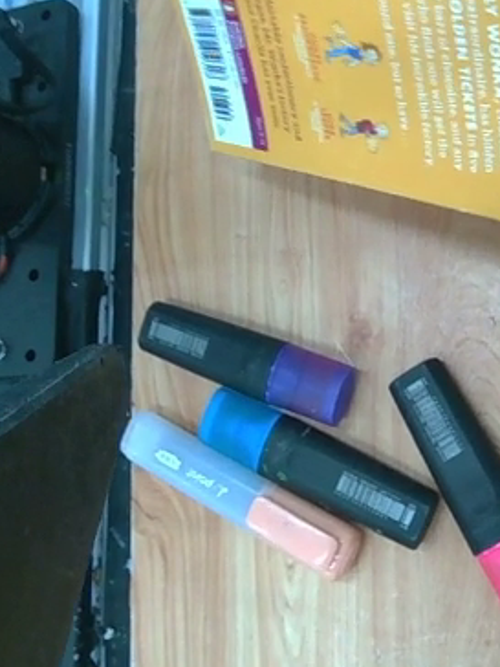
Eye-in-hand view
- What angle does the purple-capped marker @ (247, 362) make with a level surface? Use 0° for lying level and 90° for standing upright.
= 2 deg.
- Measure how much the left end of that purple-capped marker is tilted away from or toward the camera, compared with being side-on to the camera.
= 30 deg away from the camera.
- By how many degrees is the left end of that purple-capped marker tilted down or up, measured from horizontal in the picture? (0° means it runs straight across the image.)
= 21 deg up.
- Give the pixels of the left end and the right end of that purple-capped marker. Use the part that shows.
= (142, 321) and (350, 402)
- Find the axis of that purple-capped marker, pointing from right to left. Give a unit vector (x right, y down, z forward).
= [-0.81, -0.31, 0.50]
